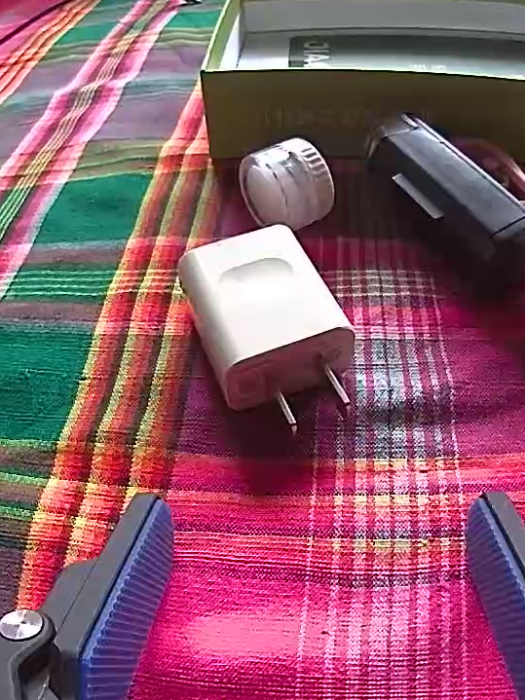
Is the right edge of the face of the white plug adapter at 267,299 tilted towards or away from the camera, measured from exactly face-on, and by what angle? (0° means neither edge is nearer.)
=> Towards by 5°.
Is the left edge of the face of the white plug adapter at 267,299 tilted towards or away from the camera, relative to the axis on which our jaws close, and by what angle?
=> Away by 1°.
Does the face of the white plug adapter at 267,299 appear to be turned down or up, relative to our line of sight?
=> Up.
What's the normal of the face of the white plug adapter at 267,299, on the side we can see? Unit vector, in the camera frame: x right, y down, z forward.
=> [-0.07, -0.60, -0.80]
